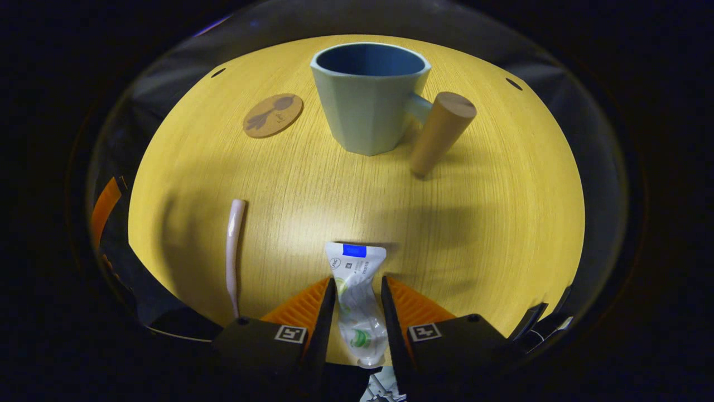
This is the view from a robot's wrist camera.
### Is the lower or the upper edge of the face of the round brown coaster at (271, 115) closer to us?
The lower edge.

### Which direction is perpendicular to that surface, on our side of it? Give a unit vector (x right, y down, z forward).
[-0.05, -0.19, -0.98]

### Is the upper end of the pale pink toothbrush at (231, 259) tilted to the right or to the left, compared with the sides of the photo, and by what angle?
1 degree to the right.

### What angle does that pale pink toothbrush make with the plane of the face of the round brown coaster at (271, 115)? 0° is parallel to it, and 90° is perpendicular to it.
2 degrees.

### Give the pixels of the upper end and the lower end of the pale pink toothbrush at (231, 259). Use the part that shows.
(239, 199) and (236, 319)

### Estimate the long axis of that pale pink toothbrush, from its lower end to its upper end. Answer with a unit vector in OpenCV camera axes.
[0.16, -0.98, 0.14]

